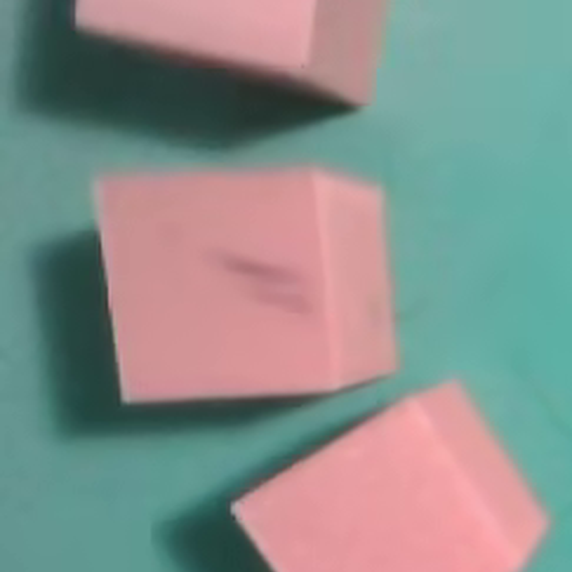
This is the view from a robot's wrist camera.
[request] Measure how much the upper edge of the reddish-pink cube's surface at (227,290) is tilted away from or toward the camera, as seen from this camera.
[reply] toward the camera by 4°
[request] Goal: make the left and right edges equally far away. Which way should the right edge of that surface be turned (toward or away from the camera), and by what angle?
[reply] turn it away from the camera by 22°
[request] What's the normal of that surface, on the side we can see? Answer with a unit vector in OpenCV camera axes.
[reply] [-0.33, 0.07, -0.94]
